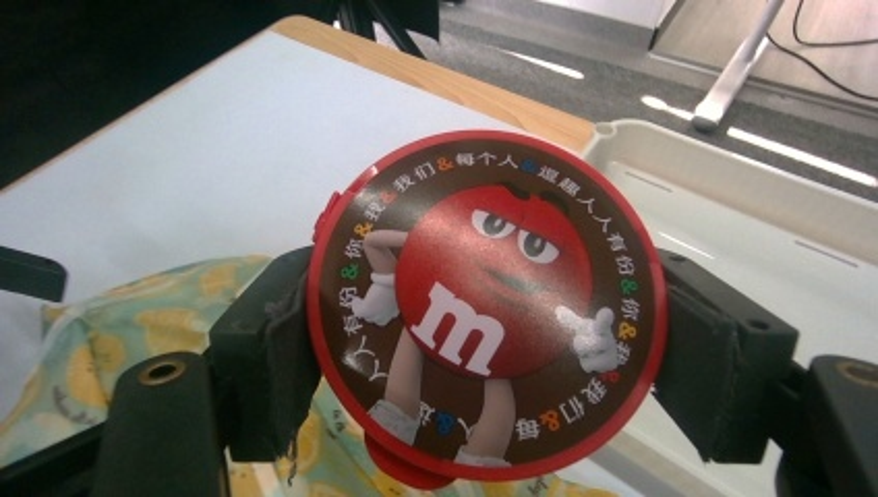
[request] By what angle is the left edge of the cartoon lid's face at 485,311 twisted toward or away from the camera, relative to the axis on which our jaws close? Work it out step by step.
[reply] Normal (right, down, forward): x=0.00, y=-0.25, z=-0.97
Line between the fingertips: x=1.00, y=0.01, z=0.01
Result: 1 degree away
